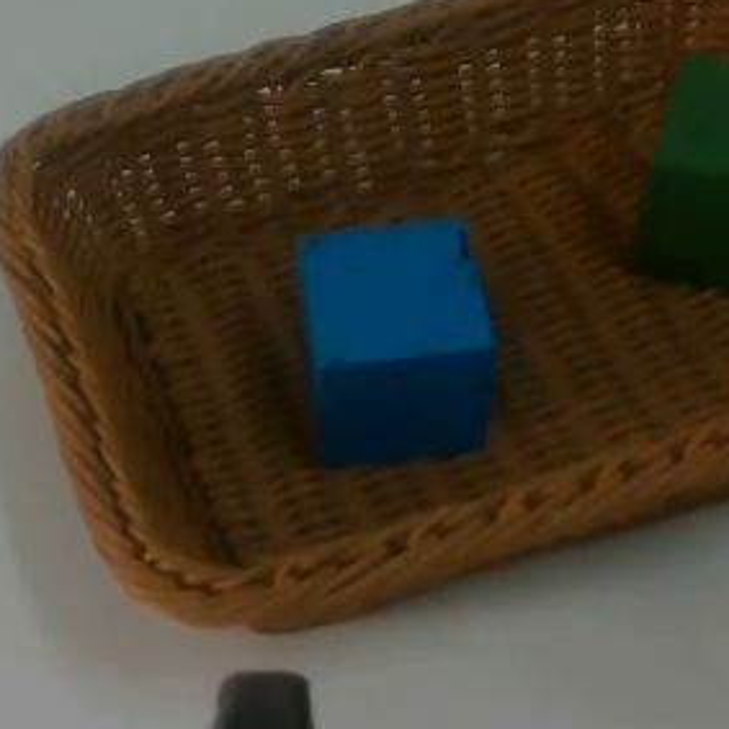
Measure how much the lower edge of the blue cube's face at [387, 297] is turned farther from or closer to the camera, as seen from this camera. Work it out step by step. Normal (right, down, forward): (0.00, -0.61, -0.79)
Result: 40° closer to the camera
